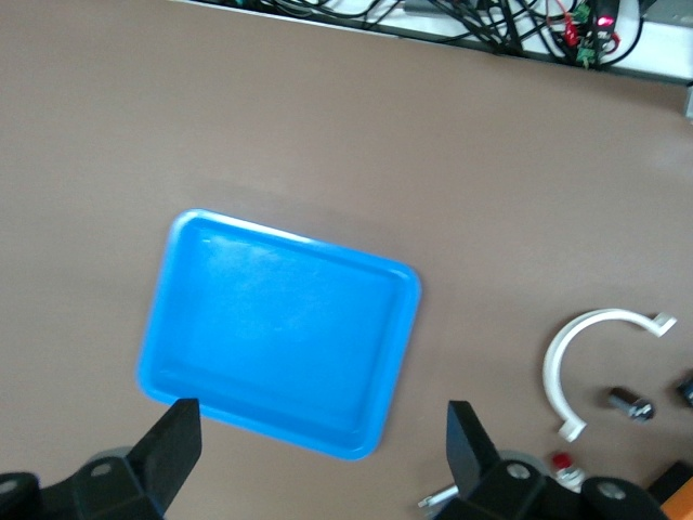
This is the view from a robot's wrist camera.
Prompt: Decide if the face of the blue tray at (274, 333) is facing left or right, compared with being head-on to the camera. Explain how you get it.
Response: Normal (right, down, forward): x=-0.08, y=0.01, z=-1.00
Result: left

